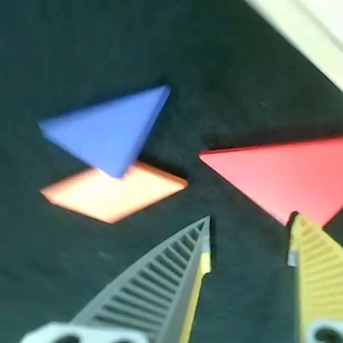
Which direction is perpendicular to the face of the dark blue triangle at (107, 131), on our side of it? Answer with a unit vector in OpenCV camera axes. x=-0.28, y=0.30, z=-0.91
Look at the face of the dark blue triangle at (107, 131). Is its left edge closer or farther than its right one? Farther
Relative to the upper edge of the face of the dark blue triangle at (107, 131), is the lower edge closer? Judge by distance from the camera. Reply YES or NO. NO
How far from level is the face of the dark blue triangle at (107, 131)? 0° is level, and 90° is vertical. 5 deg
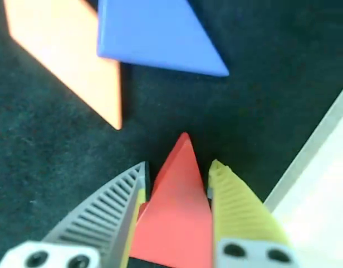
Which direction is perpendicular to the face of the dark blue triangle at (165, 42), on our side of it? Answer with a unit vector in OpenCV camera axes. x=0.26, y=0.38, z=-0.89
